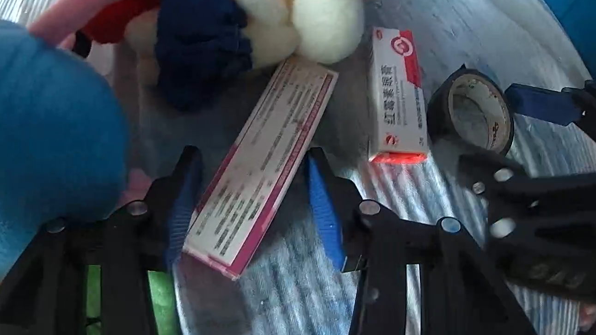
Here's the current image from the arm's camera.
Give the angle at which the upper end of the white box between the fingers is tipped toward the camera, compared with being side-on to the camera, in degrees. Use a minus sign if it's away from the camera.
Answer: -14
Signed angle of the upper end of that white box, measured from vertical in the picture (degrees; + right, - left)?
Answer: 29
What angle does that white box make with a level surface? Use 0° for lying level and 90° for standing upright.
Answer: 1°.
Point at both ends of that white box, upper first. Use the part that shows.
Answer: column 314, row 61 and column 202, row 263
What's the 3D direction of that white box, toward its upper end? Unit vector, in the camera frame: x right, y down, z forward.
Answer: x=0.42, y=-0.87, z=0.25
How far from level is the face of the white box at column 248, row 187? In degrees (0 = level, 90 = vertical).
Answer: 2°.
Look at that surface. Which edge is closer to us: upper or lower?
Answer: Lower.
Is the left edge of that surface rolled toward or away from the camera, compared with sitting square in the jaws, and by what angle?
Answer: Away by 2°.
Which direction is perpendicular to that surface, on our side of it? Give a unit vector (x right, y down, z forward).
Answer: x=0.14, y=-0.23, z=-0.96
